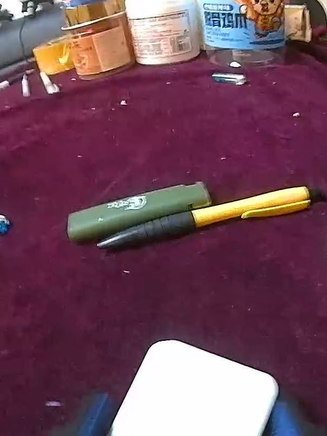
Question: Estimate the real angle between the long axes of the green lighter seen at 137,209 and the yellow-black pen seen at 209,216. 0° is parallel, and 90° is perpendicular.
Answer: 2°

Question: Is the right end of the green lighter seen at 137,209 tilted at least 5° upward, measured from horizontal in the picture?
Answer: yes

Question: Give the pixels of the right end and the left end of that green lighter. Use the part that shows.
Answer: 208,189 and 67,233

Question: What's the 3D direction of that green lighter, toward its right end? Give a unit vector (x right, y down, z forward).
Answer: x=0.96, y=-0.29, z=0.04

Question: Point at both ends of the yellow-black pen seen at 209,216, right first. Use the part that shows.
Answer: 322,193 and 97,246

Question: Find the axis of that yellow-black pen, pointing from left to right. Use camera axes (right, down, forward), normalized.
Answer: x=0.97, y=-0.25, z=0.04

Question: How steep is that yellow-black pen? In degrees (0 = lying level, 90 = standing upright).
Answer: 0°

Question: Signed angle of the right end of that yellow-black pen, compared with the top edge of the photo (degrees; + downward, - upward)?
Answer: -13

